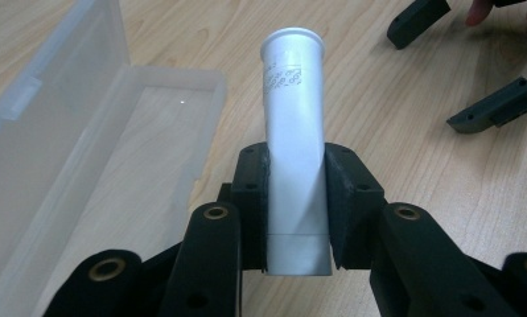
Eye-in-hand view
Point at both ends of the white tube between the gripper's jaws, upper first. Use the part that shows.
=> (291, 27) and (301, 275)
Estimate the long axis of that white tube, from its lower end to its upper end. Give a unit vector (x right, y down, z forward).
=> x=-0.01, y=-0.97, z=0.24
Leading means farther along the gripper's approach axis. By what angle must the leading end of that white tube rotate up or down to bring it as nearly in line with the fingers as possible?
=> Turn it 59 degrees down
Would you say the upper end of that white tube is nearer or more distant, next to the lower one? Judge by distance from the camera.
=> More distant
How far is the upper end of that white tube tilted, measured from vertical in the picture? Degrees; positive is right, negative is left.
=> -2
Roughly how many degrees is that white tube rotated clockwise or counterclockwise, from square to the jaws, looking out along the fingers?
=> 1 degree counterclockwise
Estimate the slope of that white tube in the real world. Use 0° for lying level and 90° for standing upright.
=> 14 degrees
